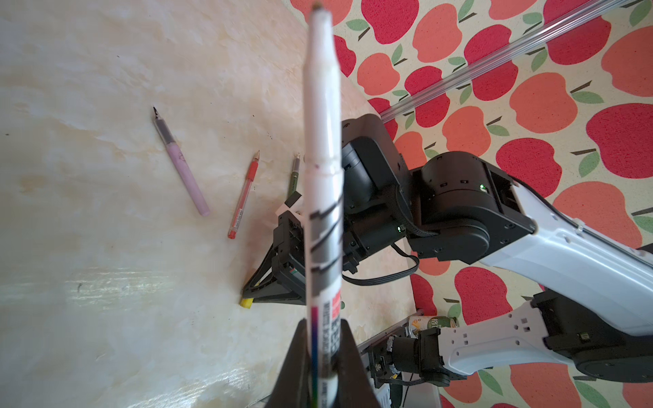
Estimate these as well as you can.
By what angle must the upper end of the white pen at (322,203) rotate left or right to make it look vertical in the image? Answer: turn it 2 deg right
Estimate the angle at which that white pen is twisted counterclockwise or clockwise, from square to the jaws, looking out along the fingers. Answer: 2 deg counterclockwise
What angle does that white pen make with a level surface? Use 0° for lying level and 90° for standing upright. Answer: 21 deg
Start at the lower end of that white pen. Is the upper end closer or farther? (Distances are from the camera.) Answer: closer
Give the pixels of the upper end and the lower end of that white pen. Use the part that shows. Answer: (315,3) and (329,407)
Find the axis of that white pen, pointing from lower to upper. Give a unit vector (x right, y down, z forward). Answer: x=-0.03, y=-0.97, z=-0.25
